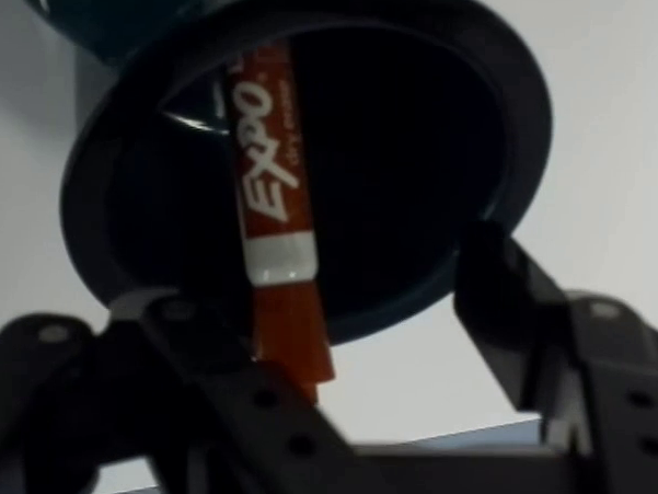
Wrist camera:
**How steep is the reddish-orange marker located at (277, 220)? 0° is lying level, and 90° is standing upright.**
44 degrees

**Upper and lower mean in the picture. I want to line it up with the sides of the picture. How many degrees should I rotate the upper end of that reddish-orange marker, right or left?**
turn it 7 degrees right

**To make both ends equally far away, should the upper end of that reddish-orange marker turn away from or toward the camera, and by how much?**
0 degrees

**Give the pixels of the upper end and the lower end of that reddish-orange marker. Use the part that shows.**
(256, 44) and (298, 402)

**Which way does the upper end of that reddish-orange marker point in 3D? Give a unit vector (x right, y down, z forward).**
[-0.11, -0.99, -0.03]

